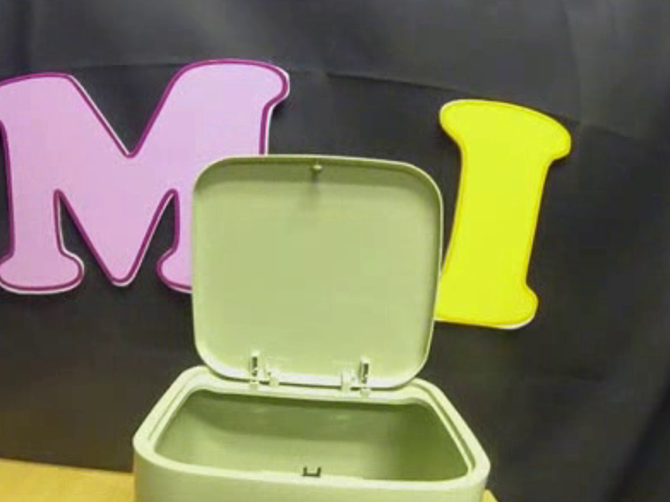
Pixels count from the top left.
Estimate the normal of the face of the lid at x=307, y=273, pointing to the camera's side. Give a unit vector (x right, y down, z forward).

[0.00, 0.12, -0.99]

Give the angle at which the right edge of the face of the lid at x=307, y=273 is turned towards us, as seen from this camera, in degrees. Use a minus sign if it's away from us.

3

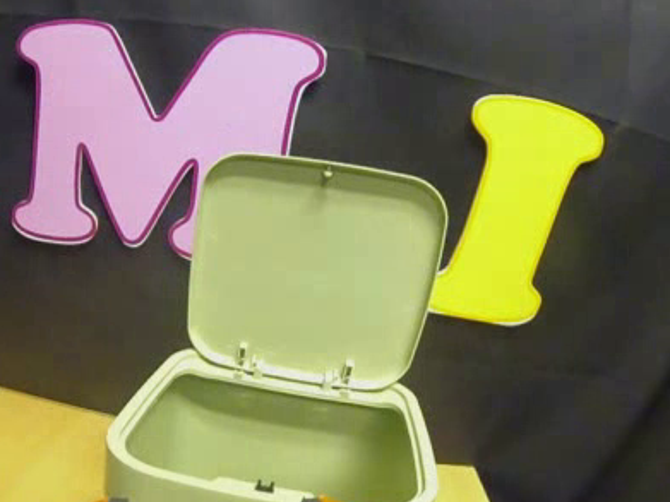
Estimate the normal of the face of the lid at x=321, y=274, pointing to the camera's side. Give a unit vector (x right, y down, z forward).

[-0.07, 0.23, -0.97]

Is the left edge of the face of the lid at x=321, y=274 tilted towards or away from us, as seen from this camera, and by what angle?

6 deg away from us

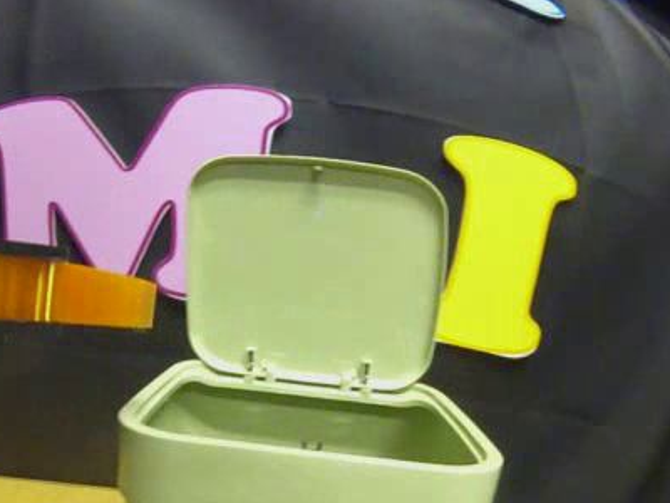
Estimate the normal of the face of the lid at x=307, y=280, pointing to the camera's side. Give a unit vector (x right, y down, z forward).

[0.01, 0.01, -1.00]

